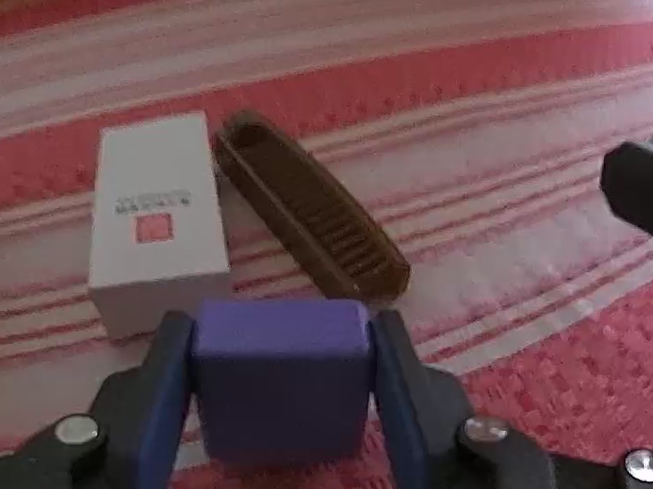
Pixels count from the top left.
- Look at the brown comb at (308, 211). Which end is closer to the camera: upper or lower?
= the lower end
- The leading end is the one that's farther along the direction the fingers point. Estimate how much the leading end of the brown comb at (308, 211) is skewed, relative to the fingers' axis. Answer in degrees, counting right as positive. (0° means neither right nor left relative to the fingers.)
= -32
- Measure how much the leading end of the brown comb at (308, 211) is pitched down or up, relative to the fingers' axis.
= 26 degrees up
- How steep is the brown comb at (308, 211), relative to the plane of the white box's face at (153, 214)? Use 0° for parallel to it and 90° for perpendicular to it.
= 1 degree
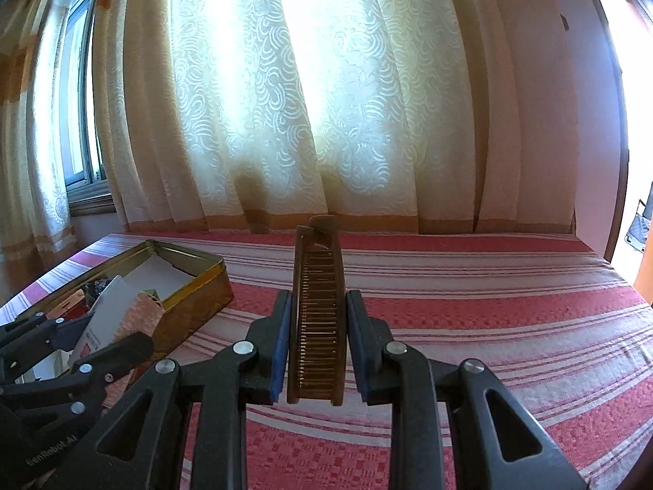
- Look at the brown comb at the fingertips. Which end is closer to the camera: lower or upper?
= the lower end
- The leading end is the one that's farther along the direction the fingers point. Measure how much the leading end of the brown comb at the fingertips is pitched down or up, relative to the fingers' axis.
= 37 degrees up
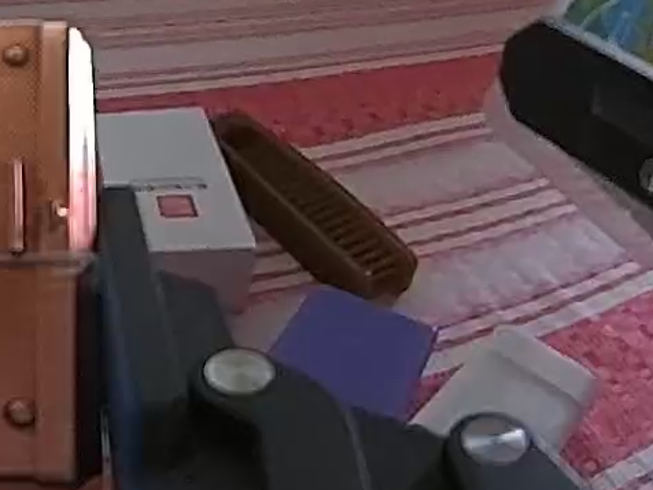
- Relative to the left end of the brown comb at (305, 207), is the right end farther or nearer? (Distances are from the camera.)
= nearer
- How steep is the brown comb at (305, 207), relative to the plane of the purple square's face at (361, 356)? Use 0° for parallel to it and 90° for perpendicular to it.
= 2 degrees
